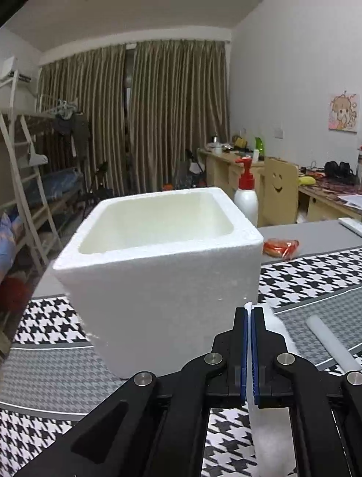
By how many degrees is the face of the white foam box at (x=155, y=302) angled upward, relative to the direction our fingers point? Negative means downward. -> -16
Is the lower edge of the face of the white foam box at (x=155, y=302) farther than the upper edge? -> Yes
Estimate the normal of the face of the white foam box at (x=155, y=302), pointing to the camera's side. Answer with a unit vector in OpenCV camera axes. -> (0.07, 0.43, -0.90)
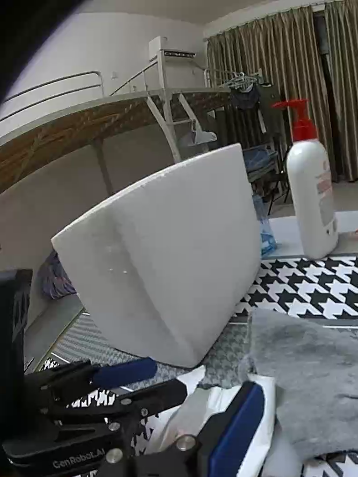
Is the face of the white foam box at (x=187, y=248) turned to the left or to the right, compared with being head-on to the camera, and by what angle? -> Right by 45 degrees
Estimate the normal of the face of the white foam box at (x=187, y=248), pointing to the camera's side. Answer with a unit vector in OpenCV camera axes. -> (0.68, -0.07, -0.73)
